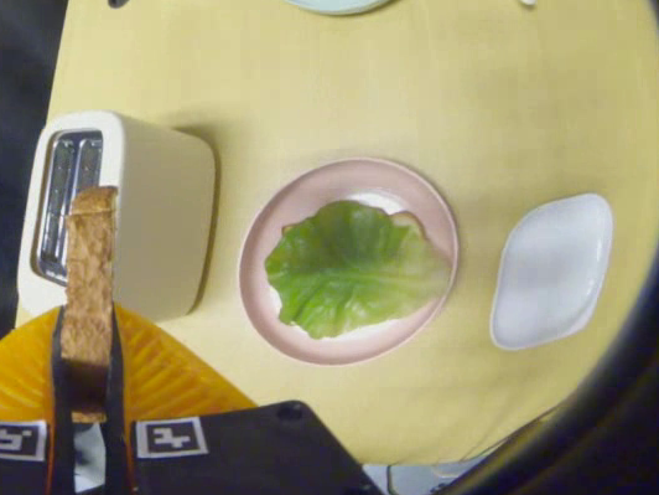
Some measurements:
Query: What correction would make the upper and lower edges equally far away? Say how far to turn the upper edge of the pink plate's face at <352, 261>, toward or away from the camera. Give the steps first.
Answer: Normal (right, down, forward): (-0.19, 0.05, -0.98)
Result: Turn it away from the camera by 5°.
